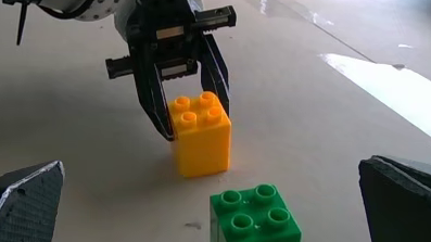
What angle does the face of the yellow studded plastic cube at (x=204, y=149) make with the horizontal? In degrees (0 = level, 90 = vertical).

87°

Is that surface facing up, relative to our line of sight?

no

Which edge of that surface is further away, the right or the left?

the right edge

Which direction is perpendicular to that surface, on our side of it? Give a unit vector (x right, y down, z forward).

x=0.23, y=0.48, z=-0.84

